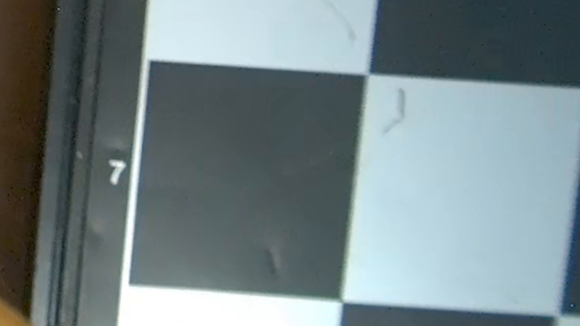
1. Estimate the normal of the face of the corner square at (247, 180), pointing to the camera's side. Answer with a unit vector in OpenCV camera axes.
x=0.53, y=0.35, z=-0.77
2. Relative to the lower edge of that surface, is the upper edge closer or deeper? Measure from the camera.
Closer
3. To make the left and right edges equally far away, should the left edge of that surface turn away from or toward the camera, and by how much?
Turn it 32° away from the camera
